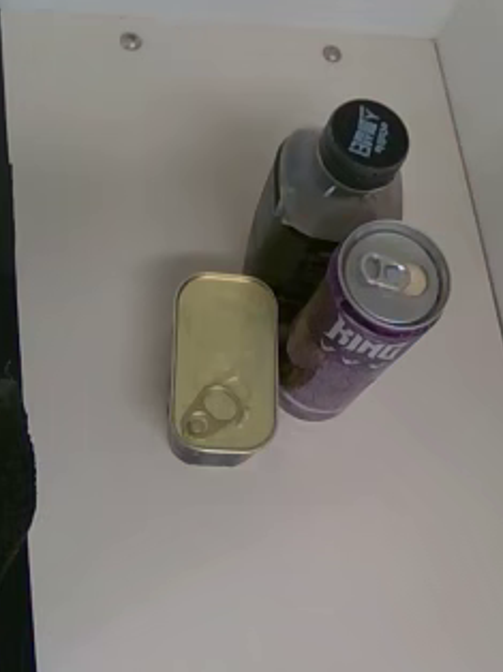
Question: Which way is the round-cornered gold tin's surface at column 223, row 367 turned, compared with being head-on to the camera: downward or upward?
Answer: Upward.

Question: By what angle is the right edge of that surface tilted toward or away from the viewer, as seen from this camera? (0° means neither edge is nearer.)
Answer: 7 deg away from the viewer.

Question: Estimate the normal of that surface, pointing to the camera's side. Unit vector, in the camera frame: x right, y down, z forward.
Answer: (0.15, -0.33, -0.93)

